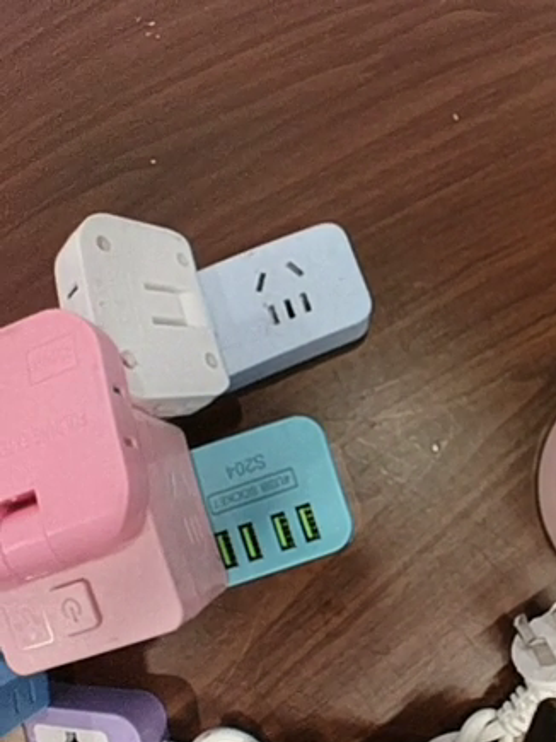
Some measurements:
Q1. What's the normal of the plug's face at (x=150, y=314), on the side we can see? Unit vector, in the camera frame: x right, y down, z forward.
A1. [0.70, -0.45, -0.56]

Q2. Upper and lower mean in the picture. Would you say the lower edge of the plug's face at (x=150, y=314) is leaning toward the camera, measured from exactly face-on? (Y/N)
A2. Y

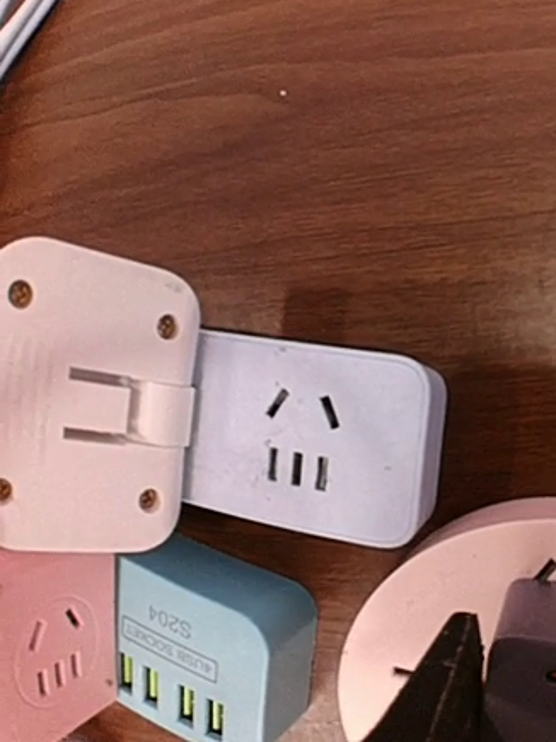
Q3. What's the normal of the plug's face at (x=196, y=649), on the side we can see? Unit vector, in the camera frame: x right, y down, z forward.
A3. [-0.46, -0.06, -0.88]

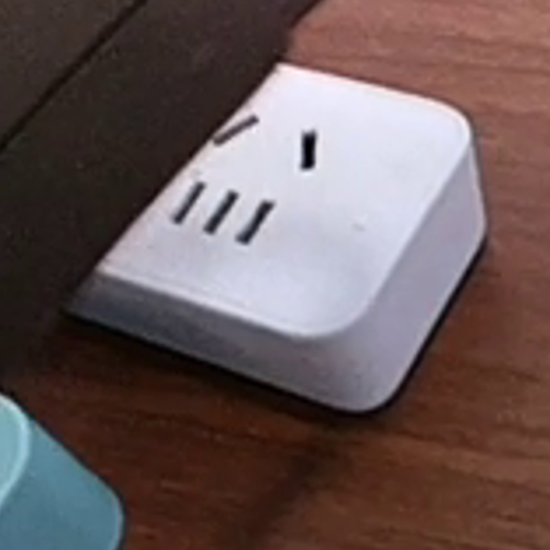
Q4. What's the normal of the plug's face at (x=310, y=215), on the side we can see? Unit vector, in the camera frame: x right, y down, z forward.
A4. [-0.30, -0.54, -0.79]

